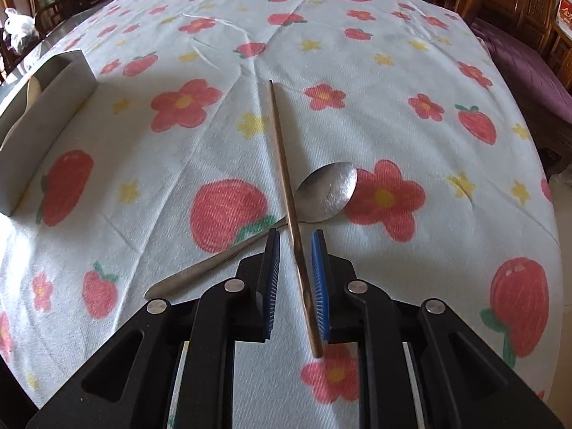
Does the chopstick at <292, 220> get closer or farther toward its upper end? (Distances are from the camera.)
Farther
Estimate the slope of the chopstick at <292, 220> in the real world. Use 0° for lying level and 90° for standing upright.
0°
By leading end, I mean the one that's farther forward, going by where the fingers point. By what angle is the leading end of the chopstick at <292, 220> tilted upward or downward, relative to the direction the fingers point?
43° upward
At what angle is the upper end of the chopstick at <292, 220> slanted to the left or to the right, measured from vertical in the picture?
10° to the left
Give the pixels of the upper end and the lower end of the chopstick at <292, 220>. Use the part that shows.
<269, 80> and <318, 358>
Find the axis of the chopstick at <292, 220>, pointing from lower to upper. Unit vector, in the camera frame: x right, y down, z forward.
[-0.15, -0.91, 0.40]
